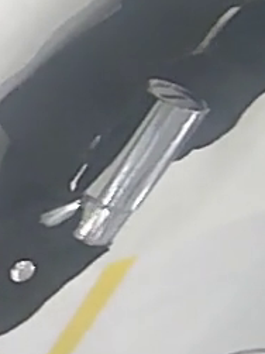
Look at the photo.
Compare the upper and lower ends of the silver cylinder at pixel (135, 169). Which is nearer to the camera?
upper
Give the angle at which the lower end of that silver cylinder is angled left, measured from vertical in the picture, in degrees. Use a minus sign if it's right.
37
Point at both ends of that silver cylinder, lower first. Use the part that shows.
(81, 241) and (192, 91)
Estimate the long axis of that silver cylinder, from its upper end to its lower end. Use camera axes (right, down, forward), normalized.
(-0.49, 0.80, 0.33)
